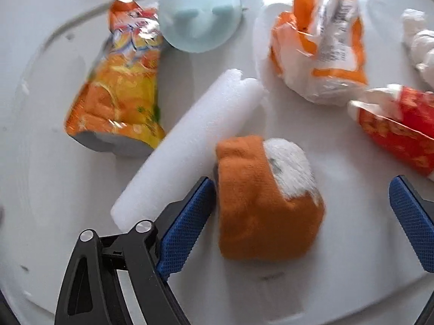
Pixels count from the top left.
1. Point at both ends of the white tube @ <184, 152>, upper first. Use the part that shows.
<255, 77> and <122, 231>
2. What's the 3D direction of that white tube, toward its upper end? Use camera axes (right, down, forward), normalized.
[0.63, -0.75, 0.19]
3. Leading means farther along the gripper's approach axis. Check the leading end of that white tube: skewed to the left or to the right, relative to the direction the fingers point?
right
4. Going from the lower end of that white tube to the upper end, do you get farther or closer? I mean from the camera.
farther
